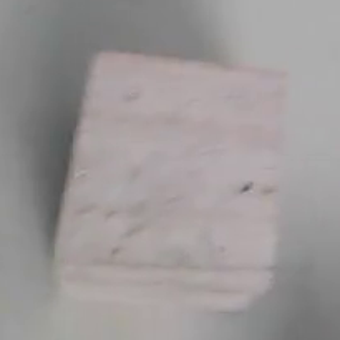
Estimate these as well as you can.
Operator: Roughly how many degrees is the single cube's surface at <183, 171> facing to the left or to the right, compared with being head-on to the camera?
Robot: Right by 4°
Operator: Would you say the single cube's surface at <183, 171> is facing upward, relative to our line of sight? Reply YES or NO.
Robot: YES
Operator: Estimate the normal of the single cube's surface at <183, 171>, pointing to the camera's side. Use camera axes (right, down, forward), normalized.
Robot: [0.06, -0.21, -0.98]
